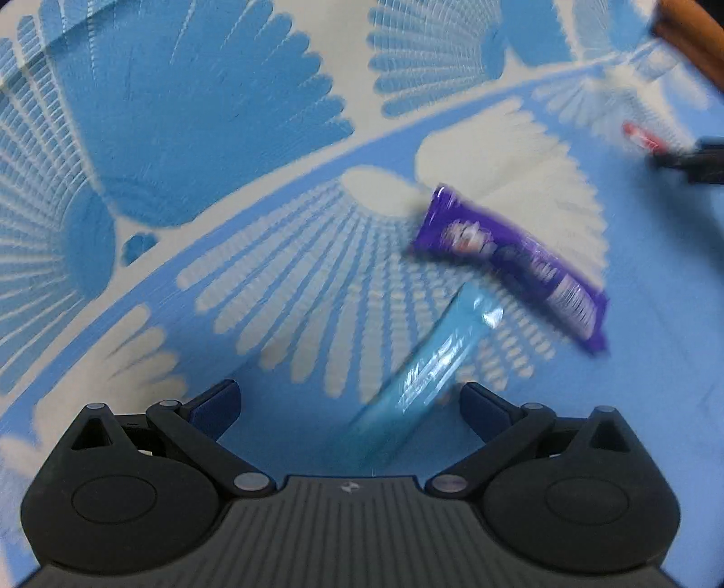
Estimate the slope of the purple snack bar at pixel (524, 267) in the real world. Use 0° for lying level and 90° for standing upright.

6°

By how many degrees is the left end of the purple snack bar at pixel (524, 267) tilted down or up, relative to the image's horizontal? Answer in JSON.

{"direction": "up", "degrees": 35}

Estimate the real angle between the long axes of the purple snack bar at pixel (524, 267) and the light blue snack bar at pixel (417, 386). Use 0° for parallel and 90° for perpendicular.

83°

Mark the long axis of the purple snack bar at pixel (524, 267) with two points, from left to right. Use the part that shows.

(426, 205) and (615, 336)

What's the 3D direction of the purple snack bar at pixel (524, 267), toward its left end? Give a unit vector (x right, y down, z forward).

[-0.84, -0.52, 0.14]

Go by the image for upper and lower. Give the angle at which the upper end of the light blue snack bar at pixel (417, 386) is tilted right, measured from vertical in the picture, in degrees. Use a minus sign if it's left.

38

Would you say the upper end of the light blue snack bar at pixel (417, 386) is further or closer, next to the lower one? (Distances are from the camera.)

further

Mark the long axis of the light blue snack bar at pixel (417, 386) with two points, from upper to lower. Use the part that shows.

(487, 288) and (340, 477)

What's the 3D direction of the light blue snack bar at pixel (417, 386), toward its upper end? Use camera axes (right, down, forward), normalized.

[0.63, -0.73, 0.26]

